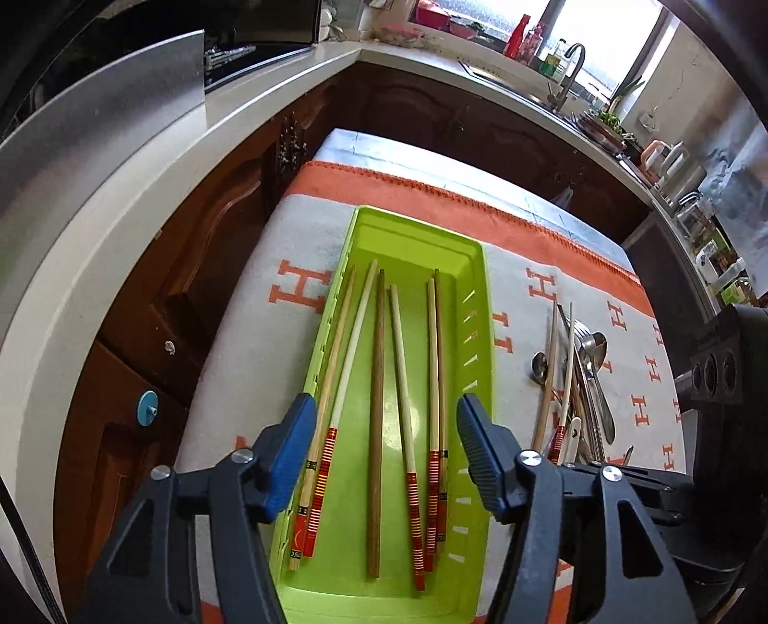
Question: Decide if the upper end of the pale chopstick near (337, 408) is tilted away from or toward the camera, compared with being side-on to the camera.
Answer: Away from the camera.

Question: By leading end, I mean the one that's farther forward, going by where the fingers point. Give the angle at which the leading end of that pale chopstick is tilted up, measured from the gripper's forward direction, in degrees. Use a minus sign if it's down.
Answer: 44

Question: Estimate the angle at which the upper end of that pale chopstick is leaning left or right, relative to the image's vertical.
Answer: Right by 13 degrees.

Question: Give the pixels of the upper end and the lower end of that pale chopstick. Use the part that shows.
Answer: (374, 258) and (306, 556)

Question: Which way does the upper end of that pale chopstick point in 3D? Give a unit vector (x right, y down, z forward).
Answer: (0.16, -0.82, 0.55)

